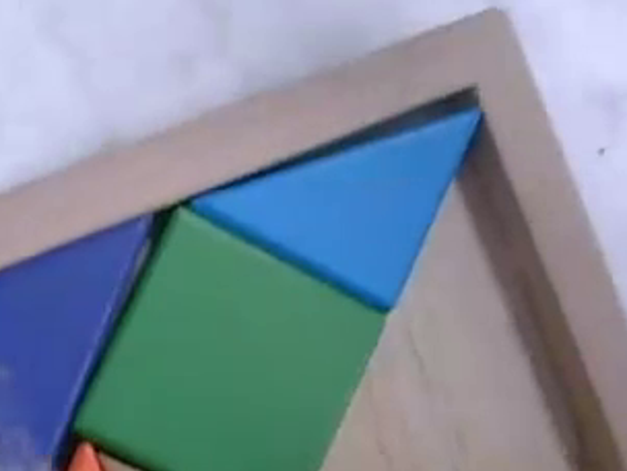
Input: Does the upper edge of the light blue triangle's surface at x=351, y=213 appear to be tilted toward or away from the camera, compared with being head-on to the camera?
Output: Away.
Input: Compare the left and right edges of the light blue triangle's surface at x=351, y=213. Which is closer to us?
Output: Left.
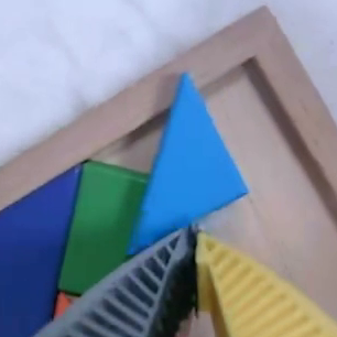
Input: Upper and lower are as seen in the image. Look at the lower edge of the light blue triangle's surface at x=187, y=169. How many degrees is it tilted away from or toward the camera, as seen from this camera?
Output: 3 degrees away.
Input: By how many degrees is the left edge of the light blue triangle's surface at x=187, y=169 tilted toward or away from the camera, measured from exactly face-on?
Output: 2 degrees toward.
